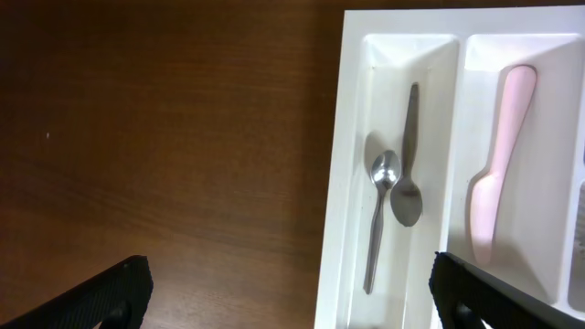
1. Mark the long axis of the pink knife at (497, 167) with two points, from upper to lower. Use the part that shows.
(526, 66) and (470, 260)
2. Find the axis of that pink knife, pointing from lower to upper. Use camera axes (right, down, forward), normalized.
[0.23, -0.97, -0.07]
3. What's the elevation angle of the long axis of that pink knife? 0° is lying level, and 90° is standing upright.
2 degrees
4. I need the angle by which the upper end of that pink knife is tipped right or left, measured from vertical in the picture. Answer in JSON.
{"direction": "right", "degrees": 16}
